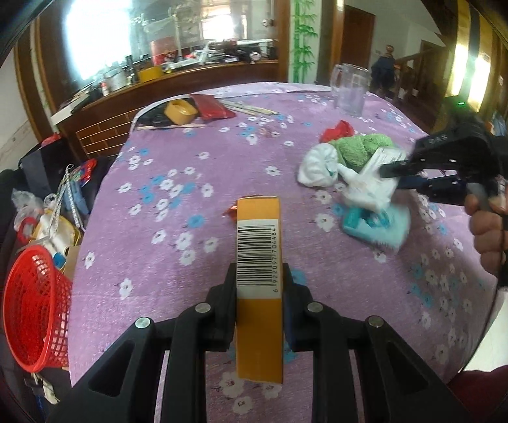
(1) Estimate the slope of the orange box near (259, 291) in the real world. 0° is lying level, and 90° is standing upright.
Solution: 21 deg
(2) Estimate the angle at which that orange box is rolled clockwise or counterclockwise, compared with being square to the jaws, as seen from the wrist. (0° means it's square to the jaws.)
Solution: 0 deg
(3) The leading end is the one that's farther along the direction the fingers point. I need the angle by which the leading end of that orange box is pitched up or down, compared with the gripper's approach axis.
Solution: up by 58 deg
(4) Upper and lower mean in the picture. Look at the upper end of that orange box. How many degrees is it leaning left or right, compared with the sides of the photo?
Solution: 0 deg
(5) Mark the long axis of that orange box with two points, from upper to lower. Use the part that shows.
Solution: (259, 195) and (259, 384)
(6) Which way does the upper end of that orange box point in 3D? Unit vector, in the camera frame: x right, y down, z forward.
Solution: (0.01, -0.95, 0.31)
